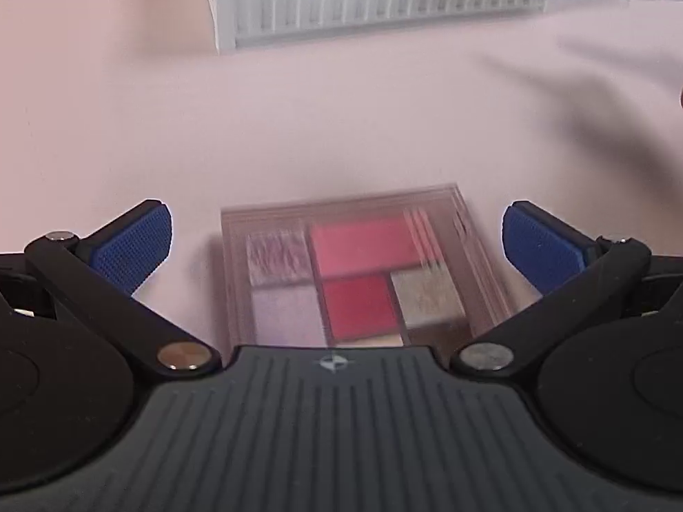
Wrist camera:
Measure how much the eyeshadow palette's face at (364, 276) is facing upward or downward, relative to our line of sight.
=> Up by 29°
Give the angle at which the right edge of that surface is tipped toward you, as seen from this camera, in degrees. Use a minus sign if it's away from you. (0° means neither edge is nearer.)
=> -8
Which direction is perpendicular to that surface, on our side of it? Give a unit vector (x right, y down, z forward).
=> (0.09, -0.52, -0.85)
